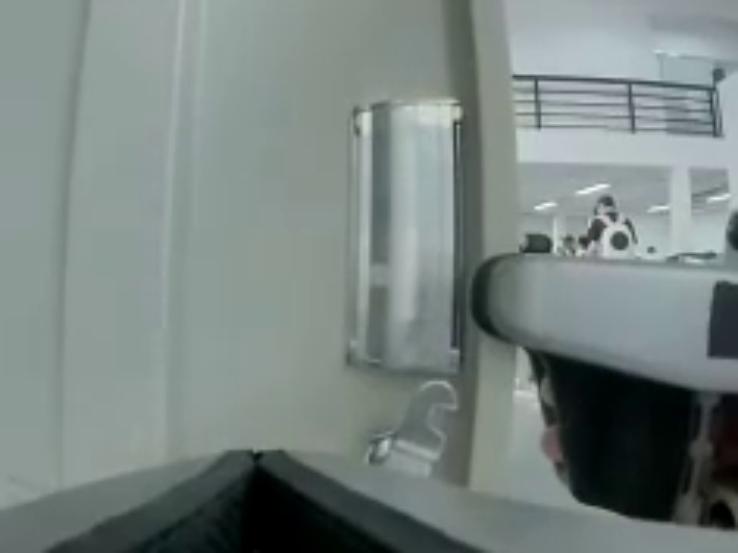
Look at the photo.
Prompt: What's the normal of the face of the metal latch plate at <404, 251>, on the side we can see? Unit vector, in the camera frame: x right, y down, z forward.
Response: x=-0.15, y=0.02, z=-0.99

